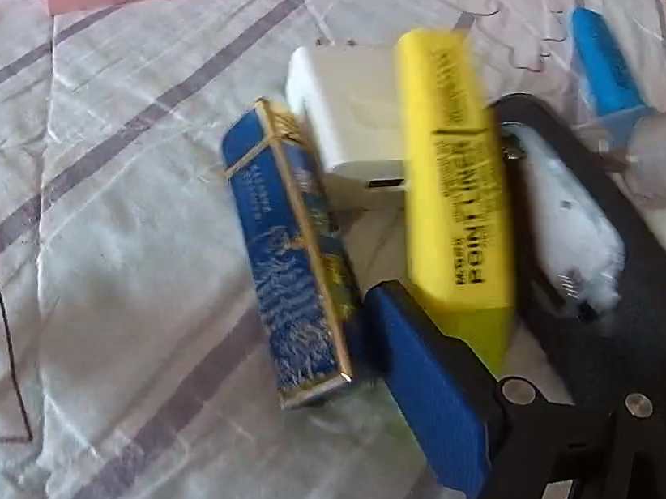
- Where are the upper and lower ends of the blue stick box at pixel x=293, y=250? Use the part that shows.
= x=253, y=101 and x=325, y=400
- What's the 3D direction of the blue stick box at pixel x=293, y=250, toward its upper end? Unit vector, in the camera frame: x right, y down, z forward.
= x=-0.27, y=-0.88, z=0.39
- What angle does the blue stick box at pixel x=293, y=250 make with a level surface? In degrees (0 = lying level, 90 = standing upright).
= 3 degrees
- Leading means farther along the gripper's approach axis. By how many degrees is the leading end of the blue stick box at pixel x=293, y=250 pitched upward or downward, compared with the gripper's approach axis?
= upward by 35 degrees
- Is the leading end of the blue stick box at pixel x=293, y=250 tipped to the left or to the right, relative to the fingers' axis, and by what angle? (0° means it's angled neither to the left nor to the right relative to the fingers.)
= to the left by 5 degrees
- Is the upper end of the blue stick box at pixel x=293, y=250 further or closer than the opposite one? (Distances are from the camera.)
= further
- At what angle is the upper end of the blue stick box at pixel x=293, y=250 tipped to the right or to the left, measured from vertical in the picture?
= to the left by 14 degrees
